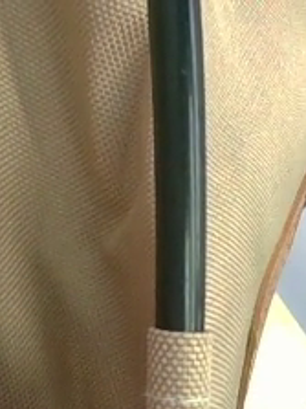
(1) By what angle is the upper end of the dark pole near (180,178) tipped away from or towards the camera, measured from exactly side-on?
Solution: 12 deg away
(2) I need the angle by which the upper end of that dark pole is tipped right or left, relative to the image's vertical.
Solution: 0 deg
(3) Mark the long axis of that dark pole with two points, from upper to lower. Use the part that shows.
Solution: (179,0) and (180,333)
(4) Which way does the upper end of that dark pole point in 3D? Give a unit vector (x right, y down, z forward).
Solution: x=0.00, y=-0.99, z=0.16
